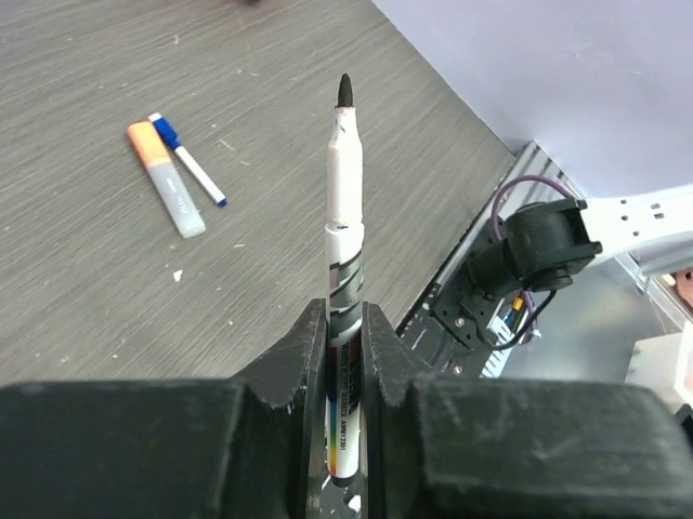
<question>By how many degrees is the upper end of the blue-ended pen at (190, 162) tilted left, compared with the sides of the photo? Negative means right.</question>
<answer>39</answer>
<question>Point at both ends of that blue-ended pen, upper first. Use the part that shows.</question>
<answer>(151, 114) and (225, 206)</answer>
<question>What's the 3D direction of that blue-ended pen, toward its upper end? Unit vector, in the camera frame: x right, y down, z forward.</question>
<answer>x=-0.62, y=-0.78, z=-0.08</answer>
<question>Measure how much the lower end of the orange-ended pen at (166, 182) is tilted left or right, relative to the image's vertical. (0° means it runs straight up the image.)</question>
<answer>right by 28 degrees</answer>
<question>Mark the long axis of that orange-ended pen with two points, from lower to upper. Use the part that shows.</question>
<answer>(195, 236) and (135, 123)</answer>
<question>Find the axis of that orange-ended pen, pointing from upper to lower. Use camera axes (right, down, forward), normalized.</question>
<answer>x=0.48, y=0.87, z=-0.05</answer>
